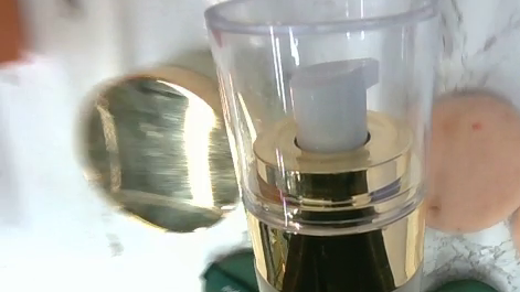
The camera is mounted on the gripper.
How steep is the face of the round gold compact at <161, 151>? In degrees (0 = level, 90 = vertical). 1 degree
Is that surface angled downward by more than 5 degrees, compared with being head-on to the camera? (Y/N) Y
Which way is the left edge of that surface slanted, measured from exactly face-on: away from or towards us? away from us
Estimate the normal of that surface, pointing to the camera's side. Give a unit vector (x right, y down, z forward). [-0.24, 0.31, -0.92]
